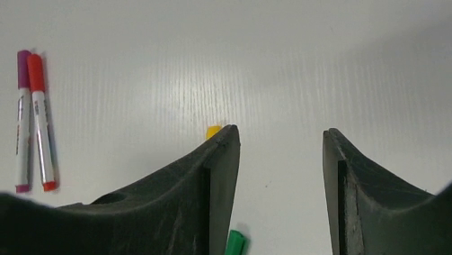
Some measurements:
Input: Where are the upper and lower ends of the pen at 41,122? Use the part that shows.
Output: 34,54 and 49,191
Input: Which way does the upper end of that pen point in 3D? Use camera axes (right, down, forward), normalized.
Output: [-0.26, -0.94, 0.24]
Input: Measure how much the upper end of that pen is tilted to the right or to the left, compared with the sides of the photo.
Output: 6° left.
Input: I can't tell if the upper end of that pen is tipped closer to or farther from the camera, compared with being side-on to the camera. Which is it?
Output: Farther.
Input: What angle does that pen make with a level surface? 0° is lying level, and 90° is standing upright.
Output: 0°.
